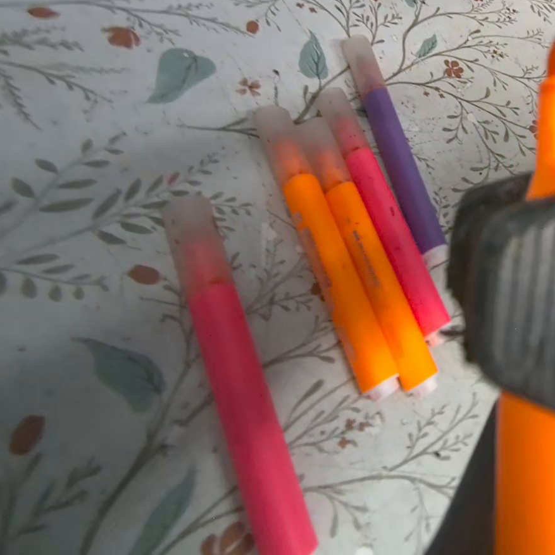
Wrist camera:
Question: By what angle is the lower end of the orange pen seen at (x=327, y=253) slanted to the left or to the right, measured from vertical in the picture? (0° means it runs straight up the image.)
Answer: 22° right.

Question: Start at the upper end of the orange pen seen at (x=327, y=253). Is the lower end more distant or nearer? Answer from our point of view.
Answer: Nearer.

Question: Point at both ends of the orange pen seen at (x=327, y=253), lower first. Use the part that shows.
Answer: (x=386, y=395) and (x=267, y=106)

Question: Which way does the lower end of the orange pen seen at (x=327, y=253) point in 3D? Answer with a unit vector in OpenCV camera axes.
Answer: x=0.36, y=0.90, z=-0.25

